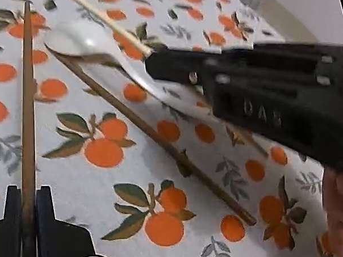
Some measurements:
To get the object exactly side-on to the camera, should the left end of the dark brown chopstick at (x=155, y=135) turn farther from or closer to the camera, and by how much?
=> Turn it 10° closer to the camera.
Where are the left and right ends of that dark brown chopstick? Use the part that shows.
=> (x=50, y=49) and (x=254, y=226)
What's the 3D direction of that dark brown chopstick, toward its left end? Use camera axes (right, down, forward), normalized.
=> [-0.77, -0.63, 0.12]
